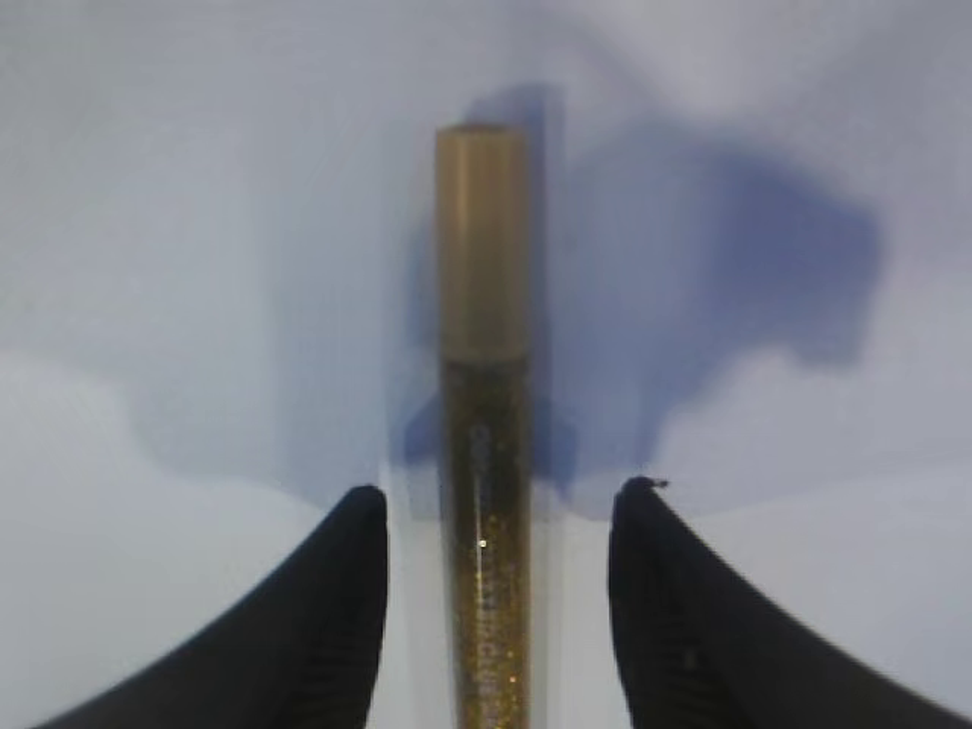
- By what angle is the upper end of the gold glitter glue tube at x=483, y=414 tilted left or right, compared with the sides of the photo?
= left by 1°
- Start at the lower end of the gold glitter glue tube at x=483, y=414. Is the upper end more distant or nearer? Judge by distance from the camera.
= nearer
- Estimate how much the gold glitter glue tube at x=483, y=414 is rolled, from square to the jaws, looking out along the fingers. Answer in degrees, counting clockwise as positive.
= -1
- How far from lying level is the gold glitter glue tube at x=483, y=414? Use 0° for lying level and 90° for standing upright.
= 3°
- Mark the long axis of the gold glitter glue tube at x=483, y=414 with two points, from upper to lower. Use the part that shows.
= x=478, y=126 and x=488, y=728
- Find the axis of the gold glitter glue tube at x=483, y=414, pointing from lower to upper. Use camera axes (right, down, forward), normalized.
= [-0.01, -0.93, -0.38]
